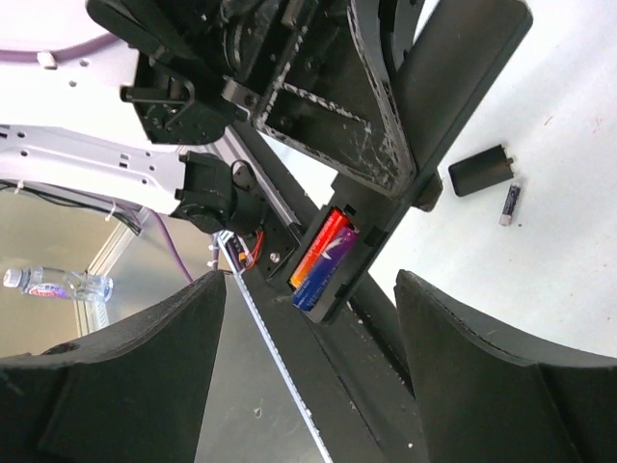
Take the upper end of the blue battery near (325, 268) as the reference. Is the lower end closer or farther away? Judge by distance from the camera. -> farther away
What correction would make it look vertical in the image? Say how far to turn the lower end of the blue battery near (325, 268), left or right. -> turn it right by 34 deg
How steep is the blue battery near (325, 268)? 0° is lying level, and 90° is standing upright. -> 5 deg
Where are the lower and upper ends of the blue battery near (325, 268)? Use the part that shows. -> (298, 307) and (351, 228)
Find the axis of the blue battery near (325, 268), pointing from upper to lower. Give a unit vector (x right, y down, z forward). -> [-0.52, 0.82, 0.25]
